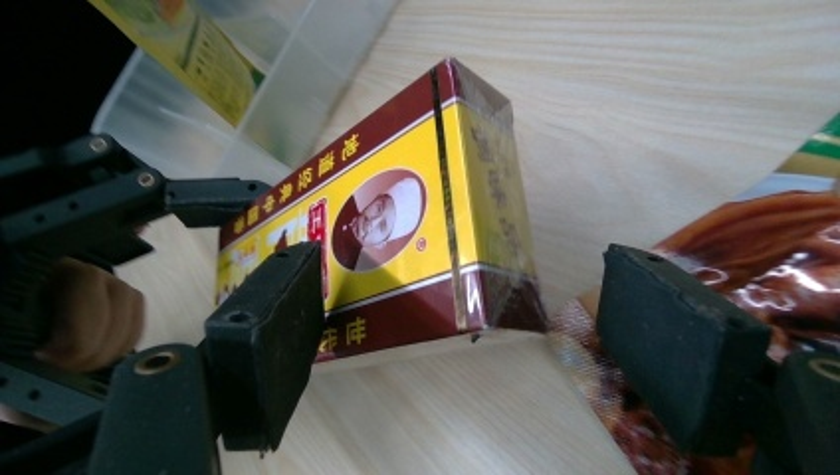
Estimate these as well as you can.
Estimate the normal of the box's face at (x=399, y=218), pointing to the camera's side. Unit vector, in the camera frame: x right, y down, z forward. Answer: [-0.66, -0.19, -0.73]
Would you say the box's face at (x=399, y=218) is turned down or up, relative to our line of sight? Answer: up
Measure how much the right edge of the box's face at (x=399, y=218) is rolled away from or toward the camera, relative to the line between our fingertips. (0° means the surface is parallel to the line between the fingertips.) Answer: 41° toward
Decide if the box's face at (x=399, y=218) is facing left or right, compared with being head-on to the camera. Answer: left
